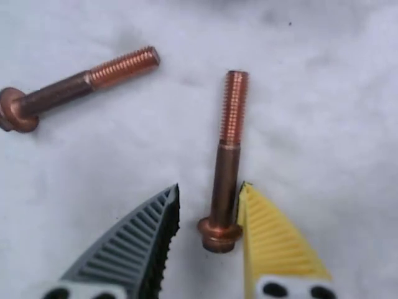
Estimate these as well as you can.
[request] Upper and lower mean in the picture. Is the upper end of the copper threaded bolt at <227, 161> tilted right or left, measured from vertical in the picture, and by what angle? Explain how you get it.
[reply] Ends: upper <237, 71>; lower <217, 252>
Result: 6° right
